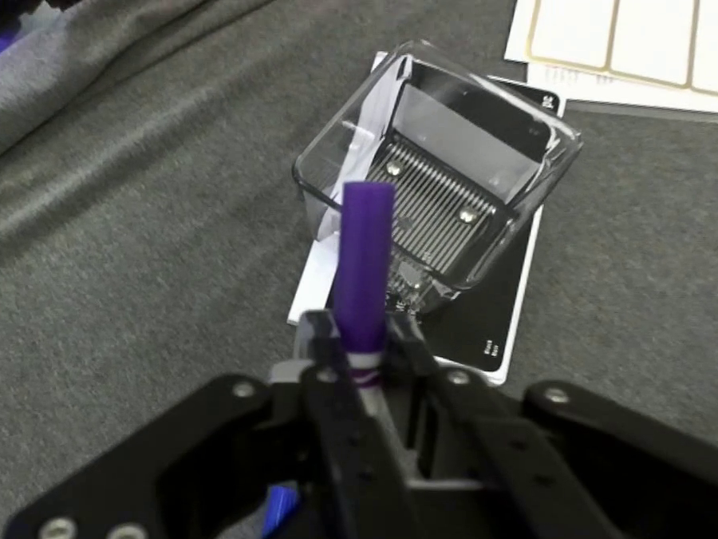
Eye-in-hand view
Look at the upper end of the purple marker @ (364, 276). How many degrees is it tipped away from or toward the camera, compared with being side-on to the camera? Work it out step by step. Ends: upper (370, 182); lower (359, 370)
Axis, lower to upper (right, down, forward): [0.05, -0.99, -0.14]
Result: Toward by 9°
